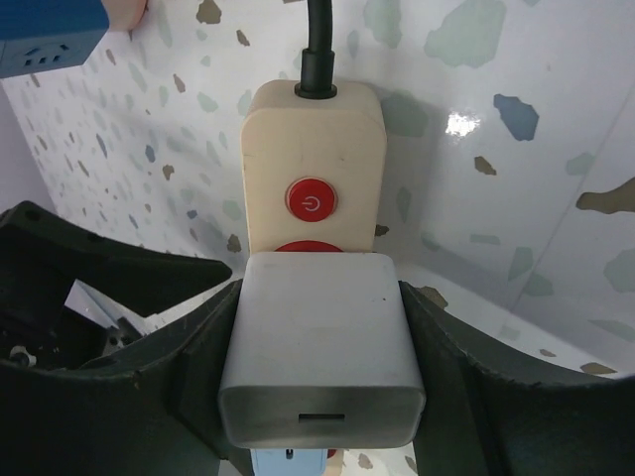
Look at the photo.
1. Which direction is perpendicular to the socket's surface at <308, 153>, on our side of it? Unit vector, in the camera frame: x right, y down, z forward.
[-0.04, 0.57, -0.82]
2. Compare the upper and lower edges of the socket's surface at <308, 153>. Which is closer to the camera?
upper
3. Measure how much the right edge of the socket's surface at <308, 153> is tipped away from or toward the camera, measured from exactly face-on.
toward by 4°
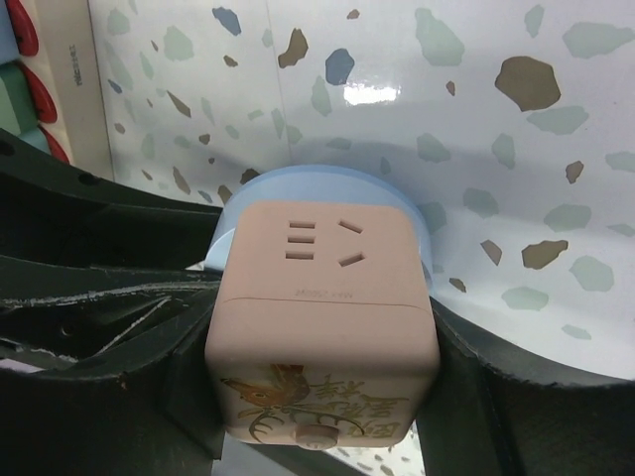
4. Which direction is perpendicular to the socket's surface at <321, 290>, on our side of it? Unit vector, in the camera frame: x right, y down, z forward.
[0.04, -0.70, -0.71]
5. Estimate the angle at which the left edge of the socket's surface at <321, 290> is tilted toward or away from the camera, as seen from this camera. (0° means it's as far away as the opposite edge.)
toward by 4°
